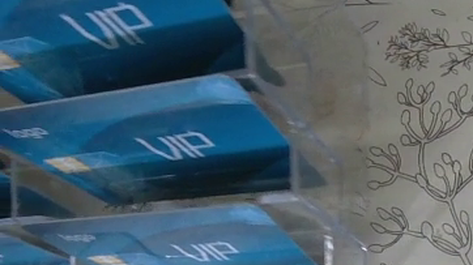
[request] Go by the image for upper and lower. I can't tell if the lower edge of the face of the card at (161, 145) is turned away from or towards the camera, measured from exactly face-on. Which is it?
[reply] Away
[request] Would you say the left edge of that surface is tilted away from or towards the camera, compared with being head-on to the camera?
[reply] Away
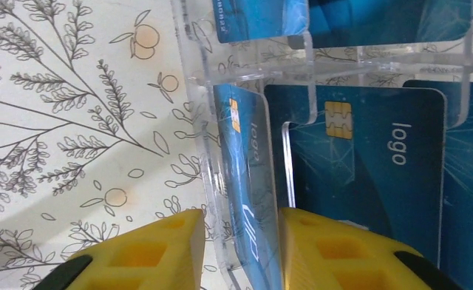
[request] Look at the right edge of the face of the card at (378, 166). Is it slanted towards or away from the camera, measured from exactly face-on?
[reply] Towards
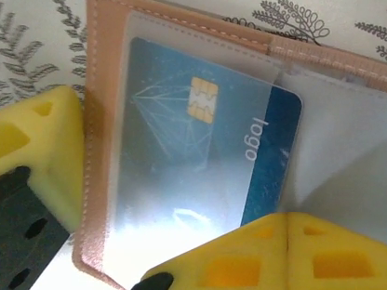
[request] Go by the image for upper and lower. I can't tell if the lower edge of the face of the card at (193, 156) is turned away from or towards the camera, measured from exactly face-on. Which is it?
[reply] Away
